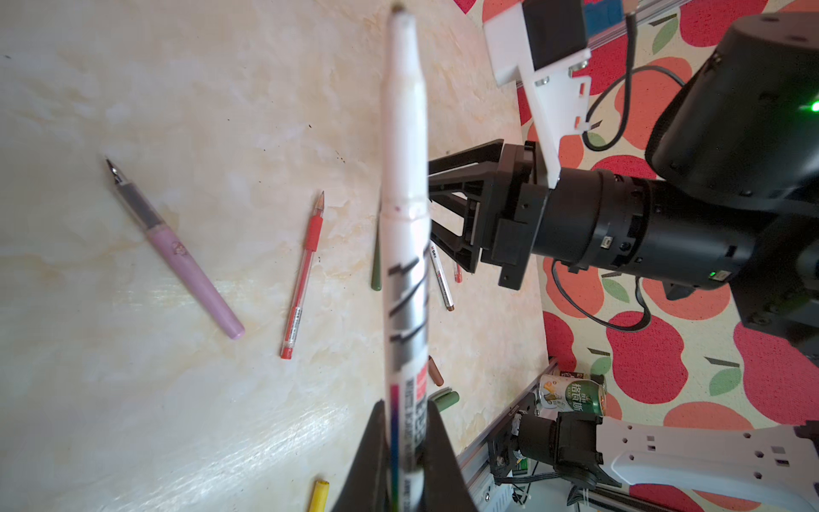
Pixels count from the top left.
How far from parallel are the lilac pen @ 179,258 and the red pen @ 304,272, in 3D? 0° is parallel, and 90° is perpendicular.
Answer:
51°.
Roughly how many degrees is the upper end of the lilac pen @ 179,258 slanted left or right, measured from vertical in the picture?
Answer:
37° left.
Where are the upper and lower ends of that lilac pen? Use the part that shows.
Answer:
104,160 and 239,337
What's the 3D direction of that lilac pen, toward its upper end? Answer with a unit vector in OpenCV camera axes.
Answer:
(-0.42, -0.84, -0.35)
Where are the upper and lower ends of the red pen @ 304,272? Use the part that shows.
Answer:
323,191 and 285,358
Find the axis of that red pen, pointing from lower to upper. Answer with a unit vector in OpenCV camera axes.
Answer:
(0.12, -0.95, 0.30)
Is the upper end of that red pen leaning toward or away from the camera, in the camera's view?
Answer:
Away.
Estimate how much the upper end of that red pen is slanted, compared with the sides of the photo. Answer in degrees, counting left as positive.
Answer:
-13
